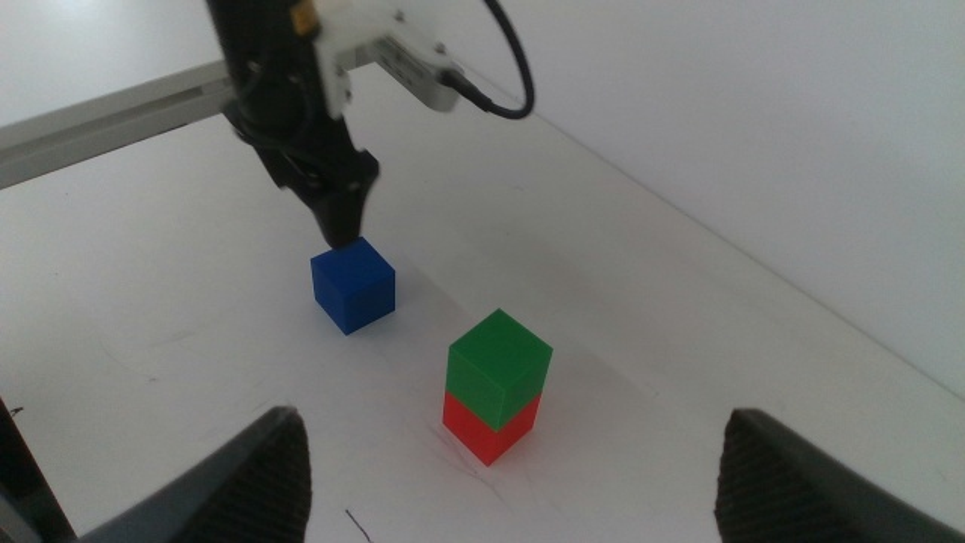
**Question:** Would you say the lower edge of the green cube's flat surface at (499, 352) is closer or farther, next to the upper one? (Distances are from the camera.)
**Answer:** closer

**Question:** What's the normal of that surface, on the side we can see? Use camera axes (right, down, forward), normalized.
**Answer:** (0.10, -0.66, -0.75)

